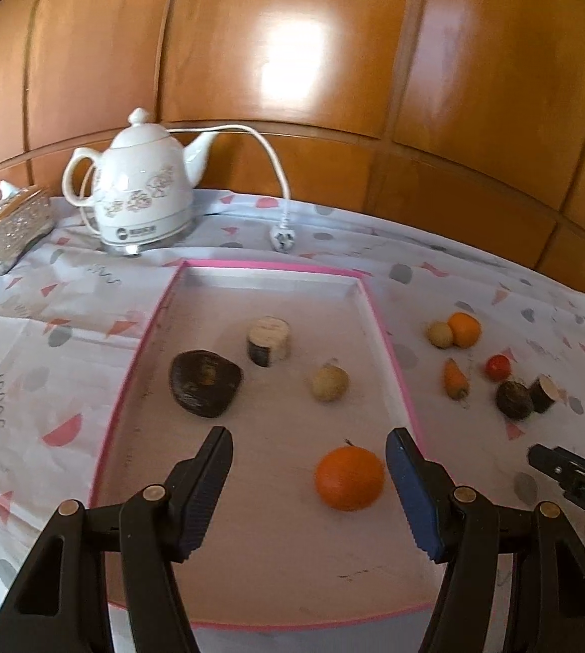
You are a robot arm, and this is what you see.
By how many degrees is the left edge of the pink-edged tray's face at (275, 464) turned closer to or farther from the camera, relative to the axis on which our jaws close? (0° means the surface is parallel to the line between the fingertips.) 7° closer
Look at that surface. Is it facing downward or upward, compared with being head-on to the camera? up
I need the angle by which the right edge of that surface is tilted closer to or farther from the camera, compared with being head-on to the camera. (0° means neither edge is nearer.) 4° farther
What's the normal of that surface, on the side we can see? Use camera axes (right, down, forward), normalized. x=0.11, y=-0.76, z=-0.65
